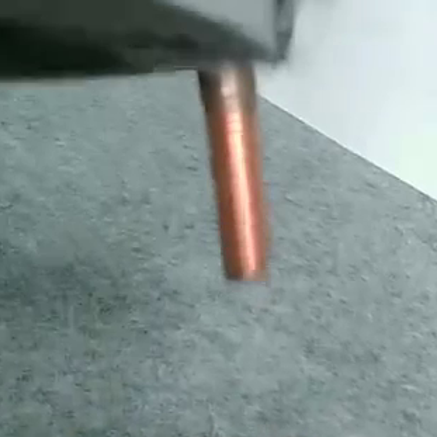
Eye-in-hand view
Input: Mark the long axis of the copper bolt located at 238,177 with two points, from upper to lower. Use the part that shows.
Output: 226,65 and 248,279
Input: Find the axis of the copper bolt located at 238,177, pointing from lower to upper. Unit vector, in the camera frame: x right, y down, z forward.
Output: (-0.09, -0.99, 0.13)
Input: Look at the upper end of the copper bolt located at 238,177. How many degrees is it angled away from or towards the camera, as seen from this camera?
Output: away from the camera by 11°
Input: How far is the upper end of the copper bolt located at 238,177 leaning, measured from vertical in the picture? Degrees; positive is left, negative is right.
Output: 6
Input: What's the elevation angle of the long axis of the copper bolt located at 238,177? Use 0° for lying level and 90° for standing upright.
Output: 49°
